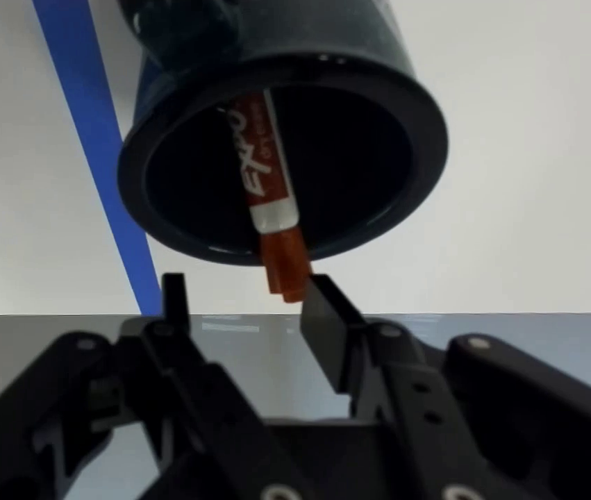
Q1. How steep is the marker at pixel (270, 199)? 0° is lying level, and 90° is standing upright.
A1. 45°

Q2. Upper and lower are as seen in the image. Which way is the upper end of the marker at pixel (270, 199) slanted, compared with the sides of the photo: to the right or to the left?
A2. Left

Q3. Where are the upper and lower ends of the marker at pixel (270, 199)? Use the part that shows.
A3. (245, 94) and (294, 303)

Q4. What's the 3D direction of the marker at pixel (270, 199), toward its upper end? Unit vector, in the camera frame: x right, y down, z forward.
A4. (-0.22, -0.96, -0.19)

